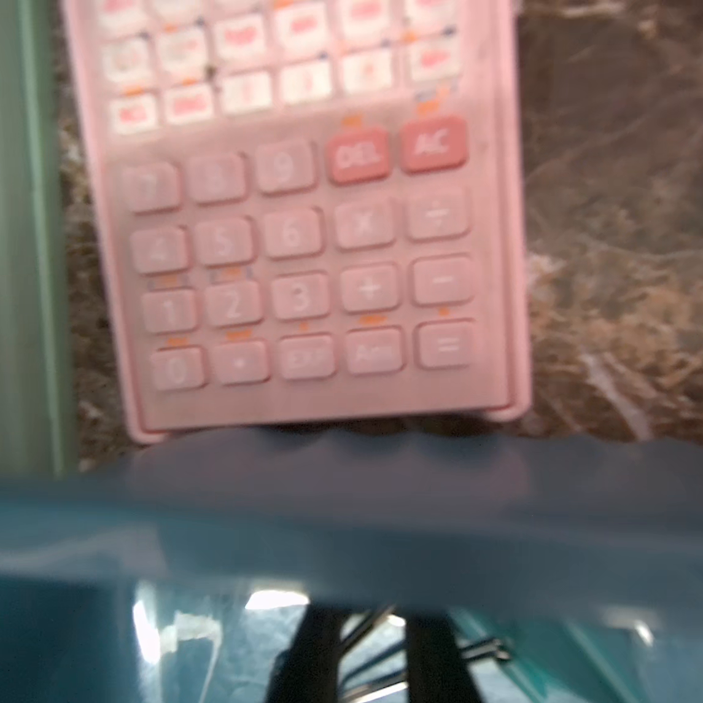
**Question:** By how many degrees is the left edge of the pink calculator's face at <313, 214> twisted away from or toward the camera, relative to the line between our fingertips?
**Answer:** away by 6°

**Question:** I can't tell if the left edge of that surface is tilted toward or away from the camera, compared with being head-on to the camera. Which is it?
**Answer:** away

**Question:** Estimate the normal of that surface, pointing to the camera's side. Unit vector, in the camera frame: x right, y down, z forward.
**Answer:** (-0.15, 0.08, -0.99)

